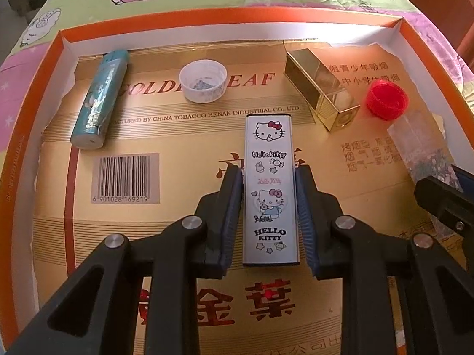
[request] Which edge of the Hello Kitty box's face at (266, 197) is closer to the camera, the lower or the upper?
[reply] lower
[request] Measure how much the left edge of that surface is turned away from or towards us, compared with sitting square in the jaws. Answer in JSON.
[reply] {"direction": "towards", "degrees": 4}
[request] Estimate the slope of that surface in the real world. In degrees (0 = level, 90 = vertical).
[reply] 5°
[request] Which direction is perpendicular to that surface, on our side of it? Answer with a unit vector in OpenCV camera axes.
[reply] x=-0.03, y=-0.32, z=-0.95
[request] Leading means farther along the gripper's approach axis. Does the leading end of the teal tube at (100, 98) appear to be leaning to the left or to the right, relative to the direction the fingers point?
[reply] left
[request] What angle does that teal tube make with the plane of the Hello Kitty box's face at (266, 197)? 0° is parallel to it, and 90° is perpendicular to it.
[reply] 7°
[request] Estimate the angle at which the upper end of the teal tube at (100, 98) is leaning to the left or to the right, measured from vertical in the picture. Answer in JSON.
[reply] {"direction": "right", "degrees": 20}
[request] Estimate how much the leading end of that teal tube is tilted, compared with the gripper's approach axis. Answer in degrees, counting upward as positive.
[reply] 34
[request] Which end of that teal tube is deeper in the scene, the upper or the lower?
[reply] upper
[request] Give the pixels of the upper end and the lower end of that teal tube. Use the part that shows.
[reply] (121, 47) and (84, 150)
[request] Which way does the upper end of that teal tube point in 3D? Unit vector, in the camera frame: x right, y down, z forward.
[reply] x=-0.09, y=-0.90, z=0.44
